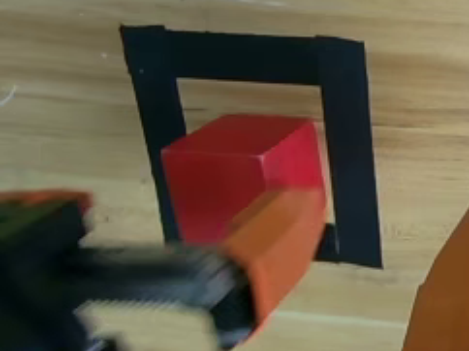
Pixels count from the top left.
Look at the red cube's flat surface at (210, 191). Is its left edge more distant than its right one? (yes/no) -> Yes.
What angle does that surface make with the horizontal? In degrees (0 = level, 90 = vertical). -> 1°.
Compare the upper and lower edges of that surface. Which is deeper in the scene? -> Lower.
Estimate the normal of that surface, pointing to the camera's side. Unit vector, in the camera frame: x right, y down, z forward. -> x=-0.49, y=0.42, z=-0.77
